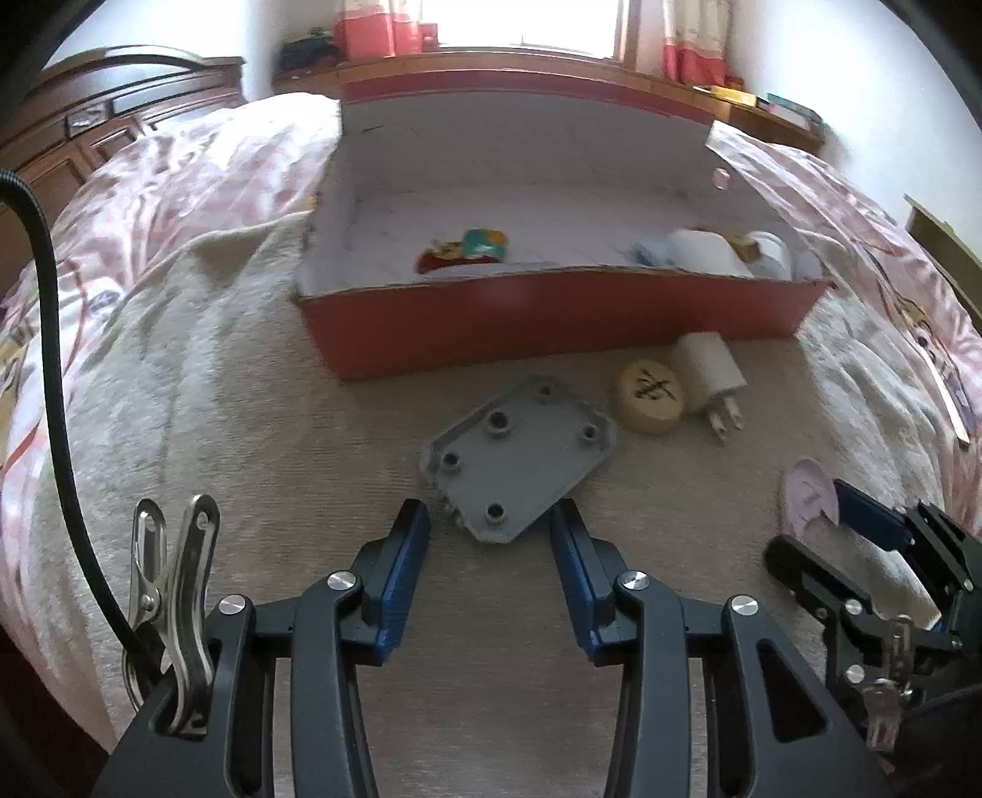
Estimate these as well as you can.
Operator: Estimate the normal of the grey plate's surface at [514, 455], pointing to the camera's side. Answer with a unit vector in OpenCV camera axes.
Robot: x=0.02, y=-0.57, z=-0.82
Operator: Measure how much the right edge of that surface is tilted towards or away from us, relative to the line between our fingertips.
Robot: Away from us by 1 degree.
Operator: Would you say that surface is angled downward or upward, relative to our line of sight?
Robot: Upward.
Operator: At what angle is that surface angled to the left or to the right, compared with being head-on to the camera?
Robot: To the right by 5 degrees.
